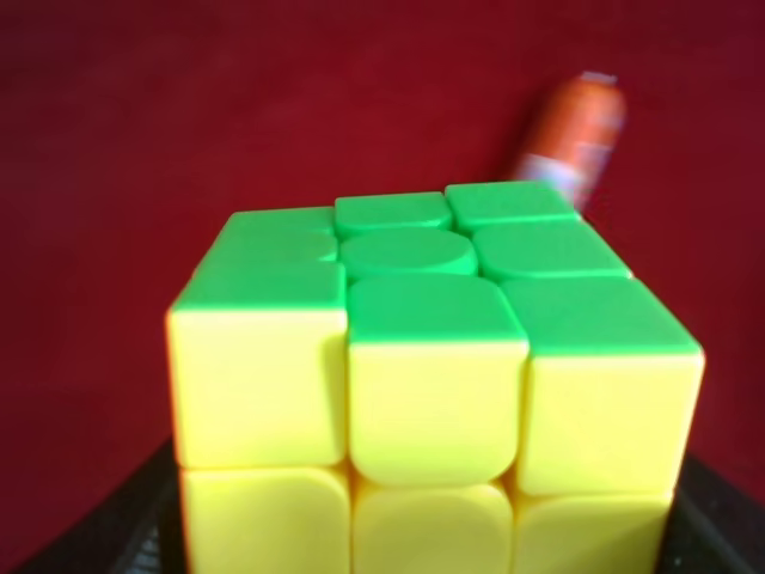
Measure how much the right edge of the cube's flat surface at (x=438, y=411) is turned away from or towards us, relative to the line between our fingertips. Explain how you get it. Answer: Normal (right, down, forward): (0.02, 0.37, -0.93)
Line between the fingertips: (1.00, -0.03, -0.01)
Result: 1 degree away
